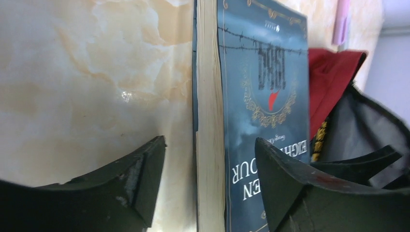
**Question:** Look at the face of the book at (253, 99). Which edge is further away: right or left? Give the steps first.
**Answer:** Normal (right, down, forward): (0.57, 0.00, -0.82)
Result: The right edge.

